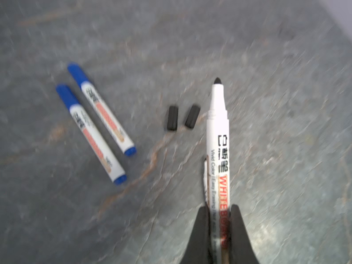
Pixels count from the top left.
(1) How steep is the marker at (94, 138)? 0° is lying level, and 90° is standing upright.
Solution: 0 degrees
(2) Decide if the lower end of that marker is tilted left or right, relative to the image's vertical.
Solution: right
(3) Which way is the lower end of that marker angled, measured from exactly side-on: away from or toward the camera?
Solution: toward
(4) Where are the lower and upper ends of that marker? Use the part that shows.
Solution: (123, 182) and (59, 84)
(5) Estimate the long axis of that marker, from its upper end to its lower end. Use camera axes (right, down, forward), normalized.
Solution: x=0.58, y=0.76, z=-0.28
